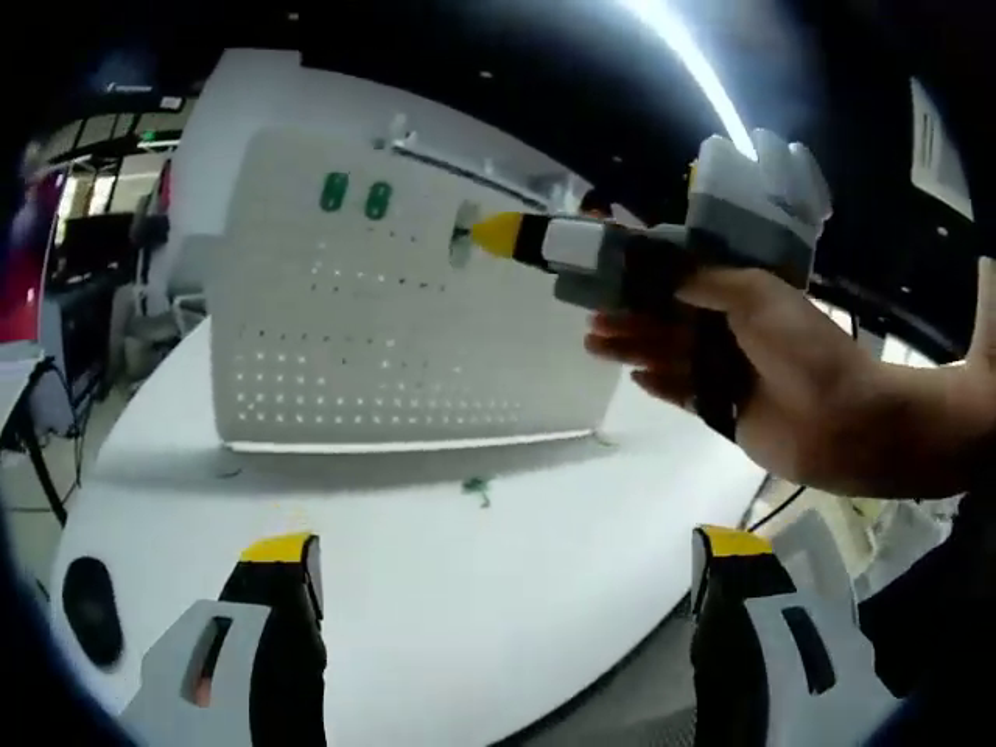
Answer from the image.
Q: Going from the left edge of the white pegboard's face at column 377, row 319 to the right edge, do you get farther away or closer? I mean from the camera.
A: Farther away.
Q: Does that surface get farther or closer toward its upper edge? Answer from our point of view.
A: Closer.
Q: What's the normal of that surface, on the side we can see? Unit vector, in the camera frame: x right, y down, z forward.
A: [0.53, 0.37, -0.76]
